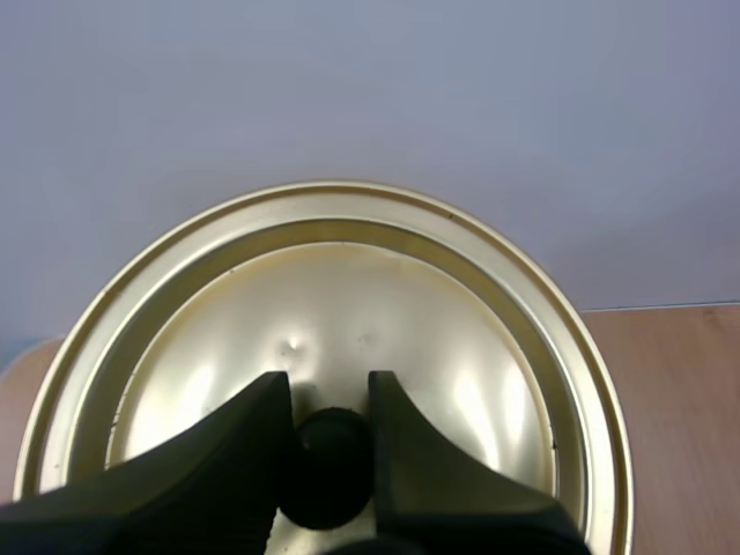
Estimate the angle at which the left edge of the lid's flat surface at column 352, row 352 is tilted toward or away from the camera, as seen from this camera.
away from the camera by 4 deg
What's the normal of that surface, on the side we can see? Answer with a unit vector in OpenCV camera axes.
[-0.03, -0.28, -0.96]
